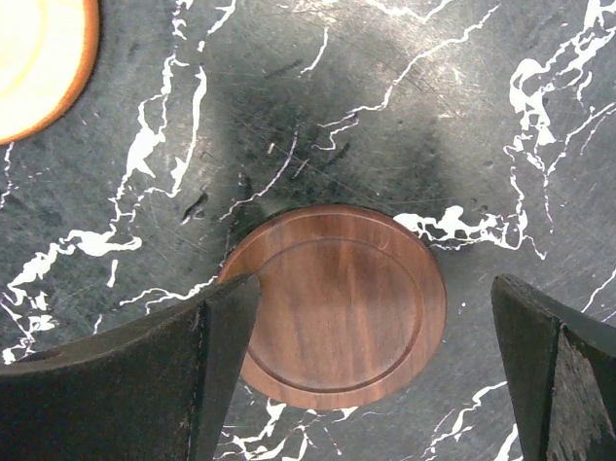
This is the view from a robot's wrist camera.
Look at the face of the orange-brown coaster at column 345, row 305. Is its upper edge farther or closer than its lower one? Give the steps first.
Normal (right, down, forward): x=-0.07, y=0.32, z=-0.94
Result: Closer
